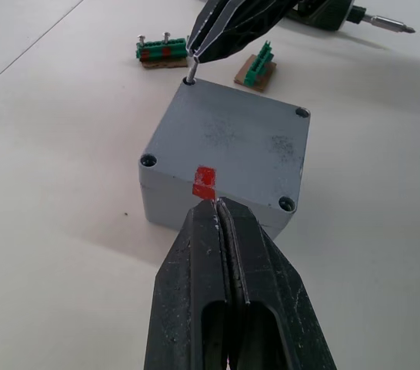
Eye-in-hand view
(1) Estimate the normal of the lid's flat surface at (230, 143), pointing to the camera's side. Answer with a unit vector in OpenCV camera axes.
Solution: x=0.14, y=-0.54, z=-0.83
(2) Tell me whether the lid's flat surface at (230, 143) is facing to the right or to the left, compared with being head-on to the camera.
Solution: Right.
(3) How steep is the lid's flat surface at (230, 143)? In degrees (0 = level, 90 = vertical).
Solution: 3°.
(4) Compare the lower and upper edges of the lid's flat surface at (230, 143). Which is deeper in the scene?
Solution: Upper.
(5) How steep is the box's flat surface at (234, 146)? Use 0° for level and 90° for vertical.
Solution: 3°.
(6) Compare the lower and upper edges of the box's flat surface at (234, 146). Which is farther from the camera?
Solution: Upper.
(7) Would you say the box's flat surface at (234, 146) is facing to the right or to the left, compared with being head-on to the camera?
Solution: Right.
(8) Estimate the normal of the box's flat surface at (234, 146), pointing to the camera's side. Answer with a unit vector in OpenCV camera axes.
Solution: x=0.14, y=-0.54, z=-0.83
